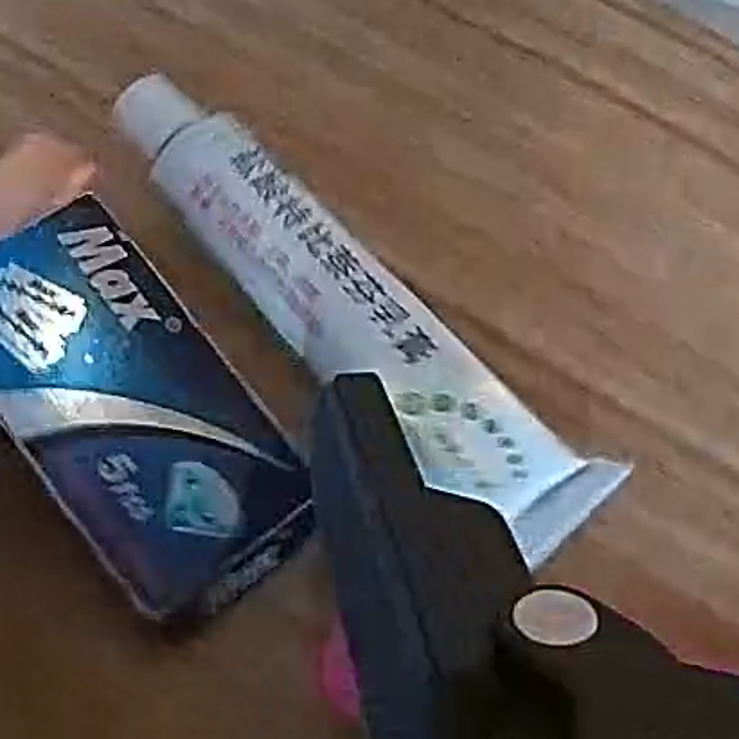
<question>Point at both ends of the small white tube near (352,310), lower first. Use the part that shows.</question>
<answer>(571,535) and (130,84)</answer>
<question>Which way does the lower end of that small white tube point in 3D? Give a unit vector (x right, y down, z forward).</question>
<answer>[0.65, 0.68, -0.35]</answer>
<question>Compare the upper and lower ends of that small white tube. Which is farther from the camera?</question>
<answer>Upper</answer>
